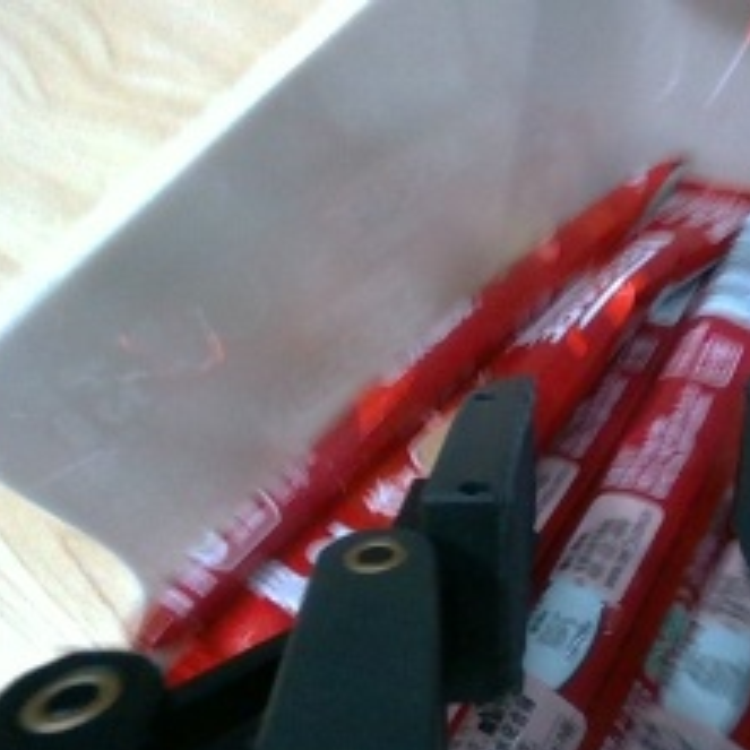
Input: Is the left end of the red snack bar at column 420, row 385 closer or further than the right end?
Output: closer
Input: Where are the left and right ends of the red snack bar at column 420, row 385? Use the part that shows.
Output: column 134, row 640 and column 675, row 158
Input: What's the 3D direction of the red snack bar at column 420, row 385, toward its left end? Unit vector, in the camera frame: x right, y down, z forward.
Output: x=-0.68, y=0.59, z=-0.43
